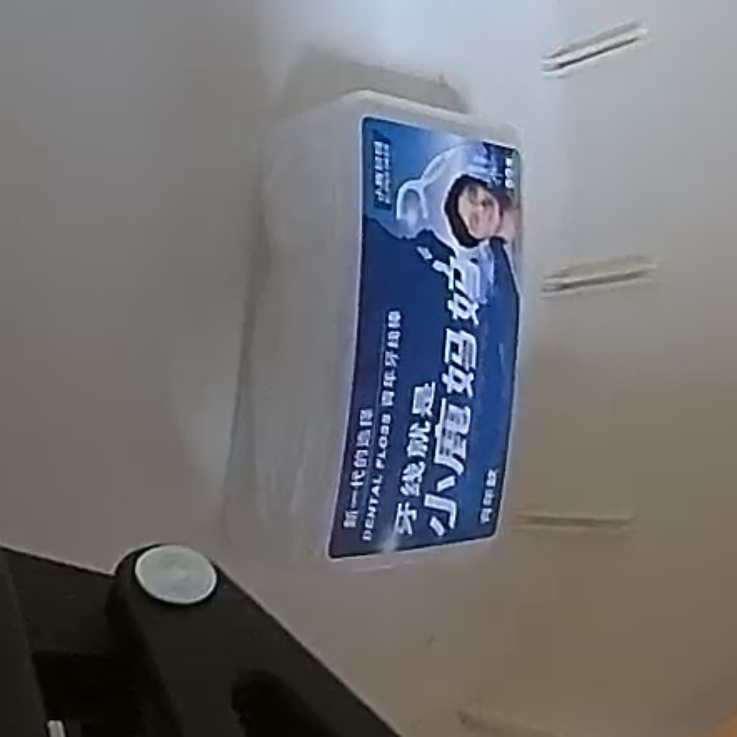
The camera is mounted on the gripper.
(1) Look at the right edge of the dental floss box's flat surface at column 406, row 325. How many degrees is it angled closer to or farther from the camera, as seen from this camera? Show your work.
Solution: Normal (right, down, forward): [0.67, 0.01, -0.74]
Result: 44 degrees farther
